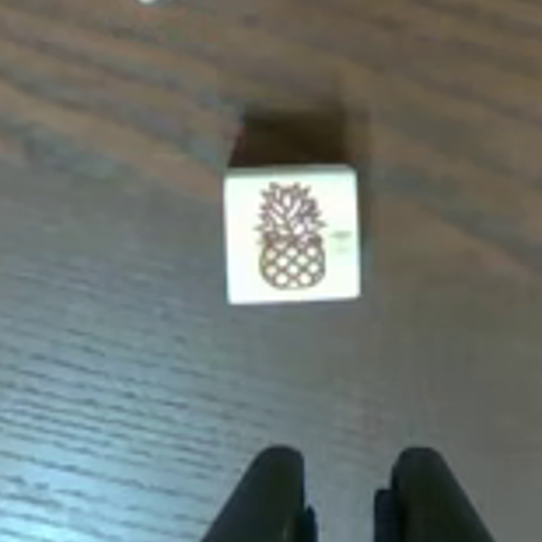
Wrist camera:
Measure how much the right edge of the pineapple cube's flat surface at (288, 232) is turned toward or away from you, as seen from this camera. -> 2 degrees away from me
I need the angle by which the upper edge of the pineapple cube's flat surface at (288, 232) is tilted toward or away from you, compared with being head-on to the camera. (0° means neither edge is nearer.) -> 7 degrees toward me
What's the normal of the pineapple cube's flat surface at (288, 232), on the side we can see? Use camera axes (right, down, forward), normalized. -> x=0.01, y=0.15, z=-0.99
